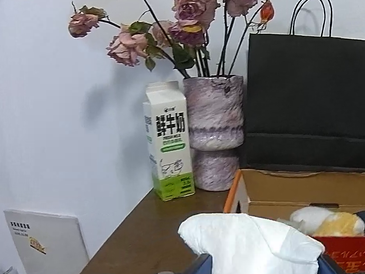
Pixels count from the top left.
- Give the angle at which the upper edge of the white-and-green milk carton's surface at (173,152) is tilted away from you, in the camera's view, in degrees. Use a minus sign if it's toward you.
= -12
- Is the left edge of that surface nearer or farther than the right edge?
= Nearer.
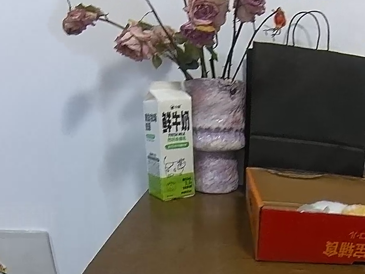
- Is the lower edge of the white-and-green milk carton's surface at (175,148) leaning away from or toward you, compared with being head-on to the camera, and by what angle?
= Away by 7°.
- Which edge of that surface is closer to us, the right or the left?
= Left.
